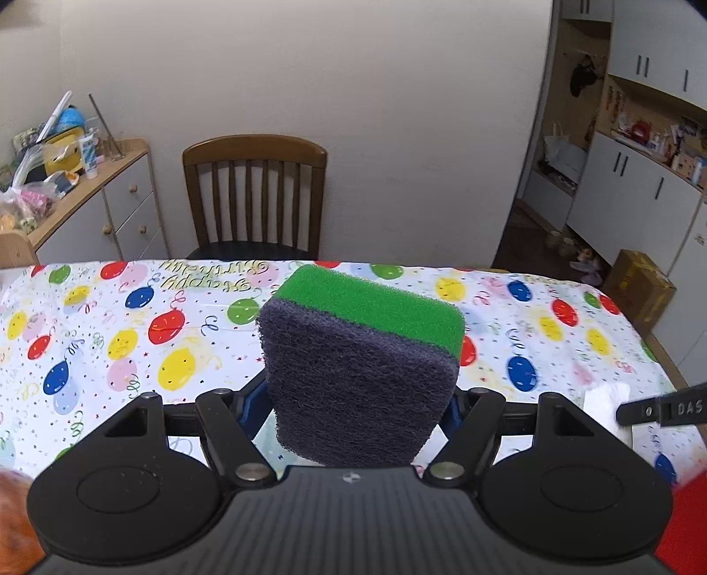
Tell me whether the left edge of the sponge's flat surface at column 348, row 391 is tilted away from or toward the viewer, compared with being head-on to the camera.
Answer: away
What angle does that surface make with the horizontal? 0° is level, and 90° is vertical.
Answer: 81°
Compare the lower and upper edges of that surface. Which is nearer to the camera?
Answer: upper
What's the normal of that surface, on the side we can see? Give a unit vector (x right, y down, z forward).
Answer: [-0.30, 0.45, -0.84]
